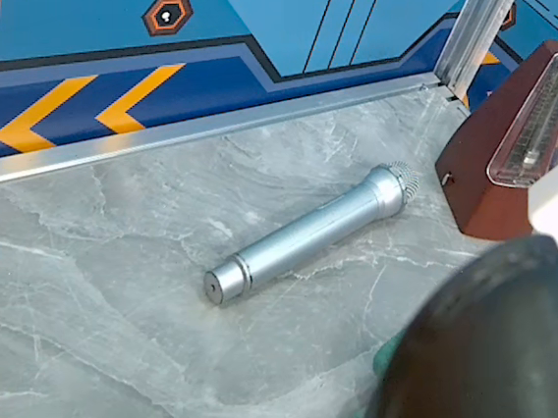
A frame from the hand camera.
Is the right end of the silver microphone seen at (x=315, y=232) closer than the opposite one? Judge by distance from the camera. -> no
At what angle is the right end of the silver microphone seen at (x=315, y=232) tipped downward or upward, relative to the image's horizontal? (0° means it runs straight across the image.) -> 30 deg up
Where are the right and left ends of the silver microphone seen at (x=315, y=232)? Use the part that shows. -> (x=414, y=173) and (x=206, y=296)
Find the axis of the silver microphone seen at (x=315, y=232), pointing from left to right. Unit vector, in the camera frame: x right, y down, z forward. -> (0.76, -0.36, 0.54)
